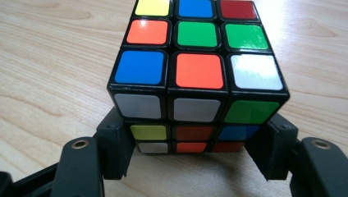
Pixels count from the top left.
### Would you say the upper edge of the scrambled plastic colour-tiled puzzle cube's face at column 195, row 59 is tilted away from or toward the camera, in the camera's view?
away

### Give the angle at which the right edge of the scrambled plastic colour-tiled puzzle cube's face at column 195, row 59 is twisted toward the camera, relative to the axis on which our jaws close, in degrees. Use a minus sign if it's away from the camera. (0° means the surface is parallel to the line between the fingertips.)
0

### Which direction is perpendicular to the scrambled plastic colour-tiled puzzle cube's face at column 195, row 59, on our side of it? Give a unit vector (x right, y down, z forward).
x=0.01, y=-0.48, z=-0.88

